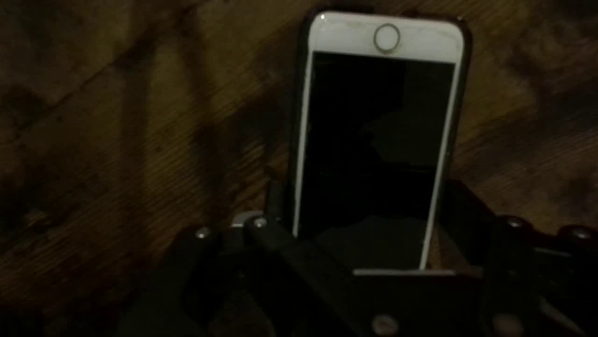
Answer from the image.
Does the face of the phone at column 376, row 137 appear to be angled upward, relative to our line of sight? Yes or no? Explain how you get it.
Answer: Normal (right, down, forward): [-0.02, 0.25, -0.97]
Result: no
